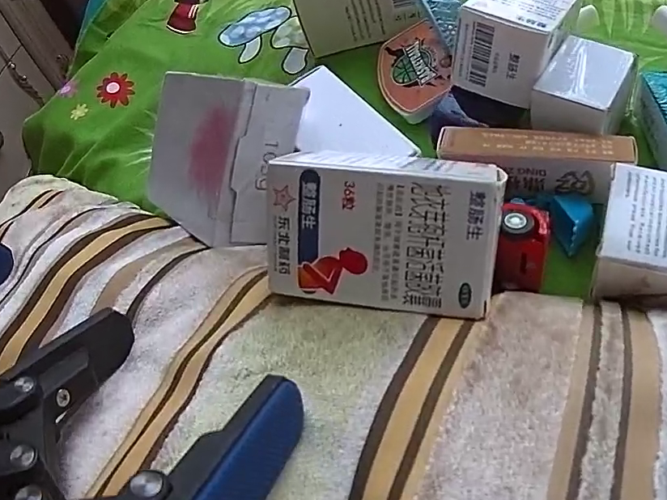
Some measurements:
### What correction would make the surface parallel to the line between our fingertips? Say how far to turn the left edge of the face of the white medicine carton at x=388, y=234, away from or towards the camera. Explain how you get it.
Normal (right, down, forward): (-0.32, 0.24, -0.92)
Line between the fingertips: (0.94, 0.01, -0.35)
Result: turn it 1 degree away from the camera

